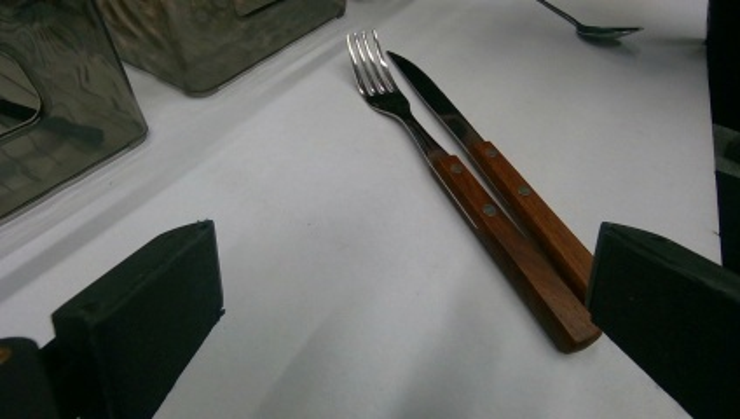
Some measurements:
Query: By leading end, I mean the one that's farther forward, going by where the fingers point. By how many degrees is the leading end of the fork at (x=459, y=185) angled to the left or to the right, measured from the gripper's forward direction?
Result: to the left by 27 deg
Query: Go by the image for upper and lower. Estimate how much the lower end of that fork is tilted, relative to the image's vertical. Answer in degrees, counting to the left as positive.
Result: -39
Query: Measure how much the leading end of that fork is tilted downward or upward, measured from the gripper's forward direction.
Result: upward by 31 deg
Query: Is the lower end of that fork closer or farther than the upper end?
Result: closer
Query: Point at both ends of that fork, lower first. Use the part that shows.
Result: (x=588, y=345) and (x=342, y=40)
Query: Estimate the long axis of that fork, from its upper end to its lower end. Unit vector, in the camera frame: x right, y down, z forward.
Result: x=0.39, y=0.70, z=-0.60
